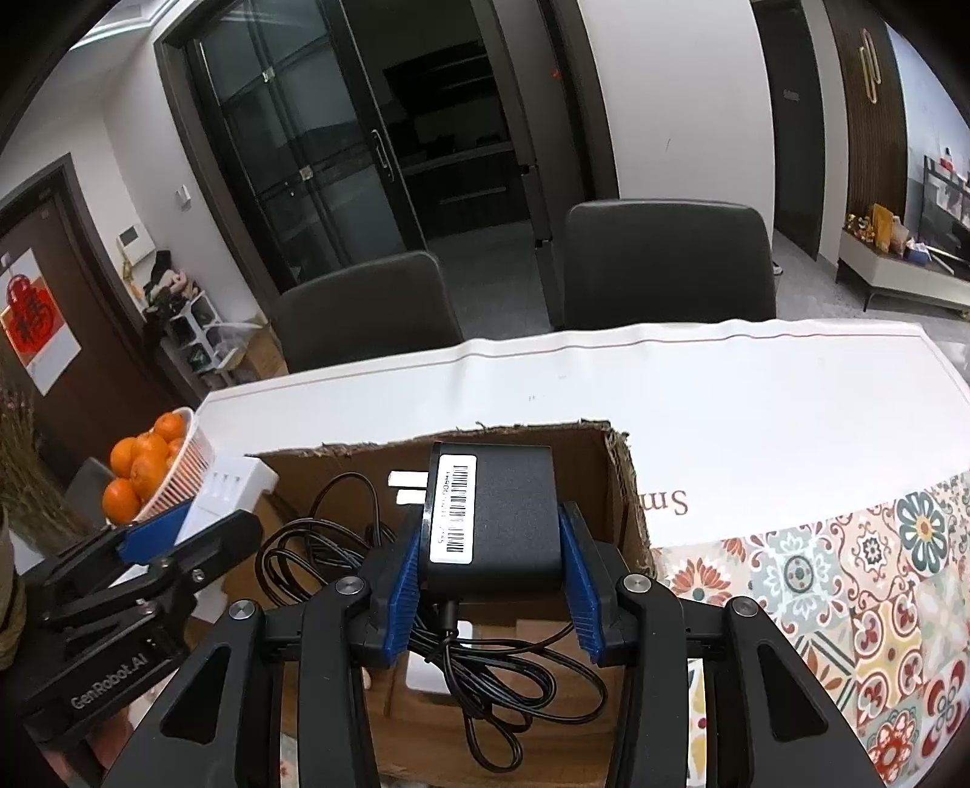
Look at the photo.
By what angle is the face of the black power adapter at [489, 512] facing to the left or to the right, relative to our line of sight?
1° right
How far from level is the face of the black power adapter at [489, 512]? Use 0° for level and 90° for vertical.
15°
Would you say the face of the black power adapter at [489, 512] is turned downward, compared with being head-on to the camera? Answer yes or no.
No
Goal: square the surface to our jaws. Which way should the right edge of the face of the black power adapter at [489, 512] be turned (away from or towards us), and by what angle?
Turn it 1° towards us
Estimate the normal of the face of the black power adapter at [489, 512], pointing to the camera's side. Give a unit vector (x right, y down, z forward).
[0.01, -0.72, -0.70]
